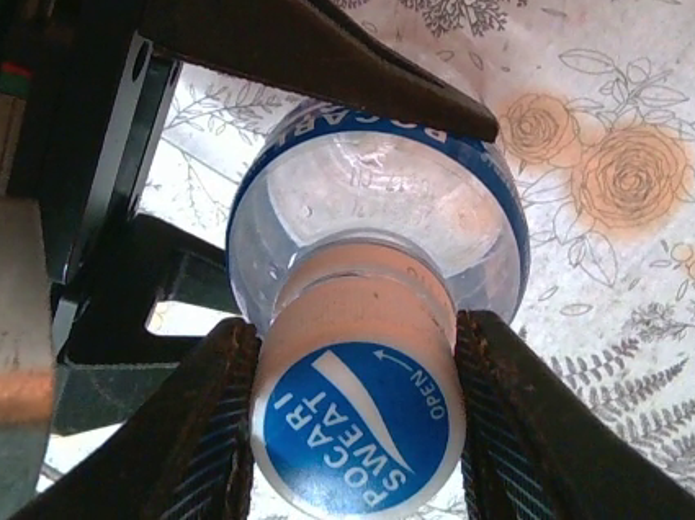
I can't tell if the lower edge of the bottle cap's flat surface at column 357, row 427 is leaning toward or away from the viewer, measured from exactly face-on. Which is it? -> Away from the viewer
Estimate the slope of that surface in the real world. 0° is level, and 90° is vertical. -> 9°
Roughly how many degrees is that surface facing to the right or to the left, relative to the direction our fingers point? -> 1° to the left
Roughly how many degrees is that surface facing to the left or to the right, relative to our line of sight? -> 0°
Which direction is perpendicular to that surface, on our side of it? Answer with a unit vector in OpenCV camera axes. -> x=-0.02, y=0.29, z=-0.96
